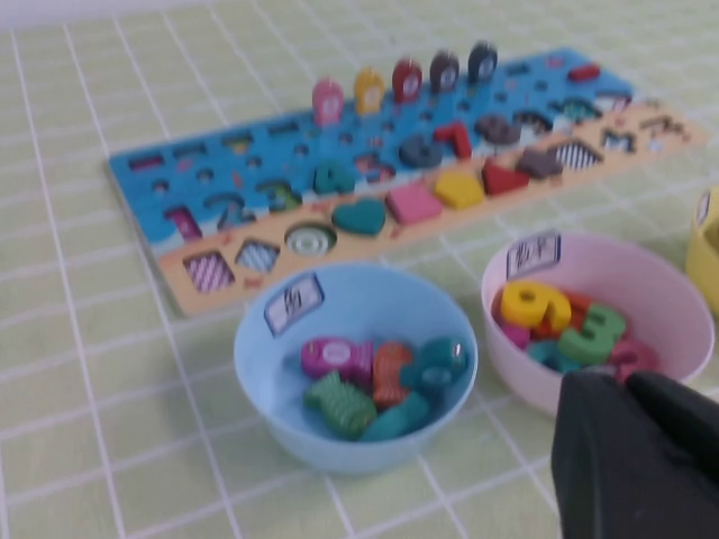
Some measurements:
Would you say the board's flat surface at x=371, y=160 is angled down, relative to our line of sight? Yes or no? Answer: no
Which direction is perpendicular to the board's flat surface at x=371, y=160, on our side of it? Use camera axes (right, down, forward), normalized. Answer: x=0.05, y=-0.72, z=-0.69
